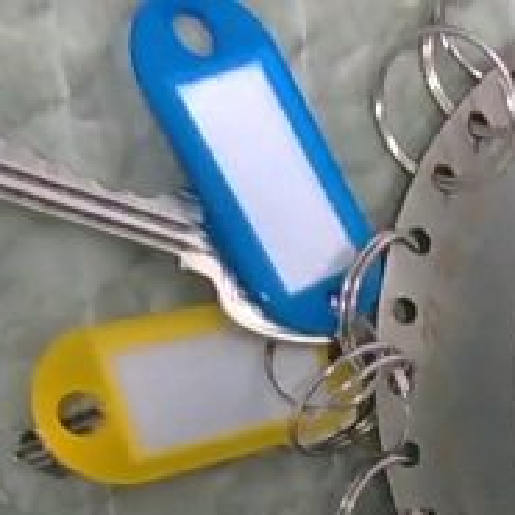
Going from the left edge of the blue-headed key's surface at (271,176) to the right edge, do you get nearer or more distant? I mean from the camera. More distant.
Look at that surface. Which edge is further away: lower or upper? Upper.
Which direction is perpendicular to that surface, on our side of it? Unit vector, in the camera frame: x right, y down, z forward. (0.38, -0.18, -0.91)
